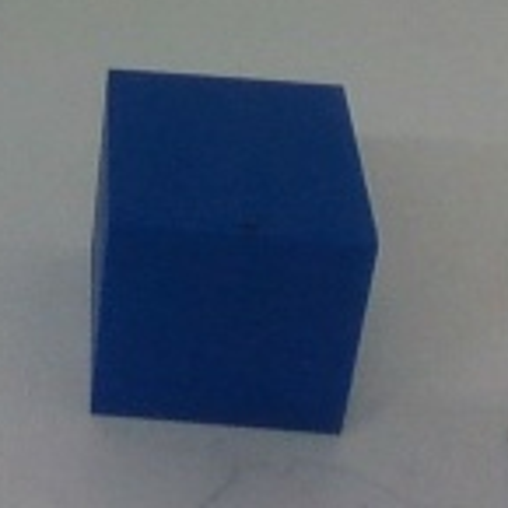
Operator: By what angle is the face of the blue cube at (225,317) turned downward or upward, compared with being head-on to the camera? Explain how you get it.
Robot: Normal (right, down, forward): (0.05, 0.71, -0.70)
Result: 48 deg down
